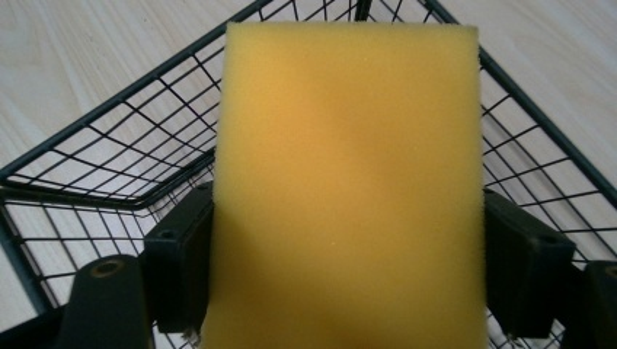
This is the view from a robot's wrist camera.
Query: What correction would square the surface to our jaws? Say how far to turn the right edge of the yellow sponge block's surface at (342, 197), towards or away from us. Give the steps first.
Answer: Normal (right, down, forward): (-0.02, -0.05, -1.00)
Line between the fingertips: (1.00, 0.01, 0.01)
Result: turn it 2° away from us
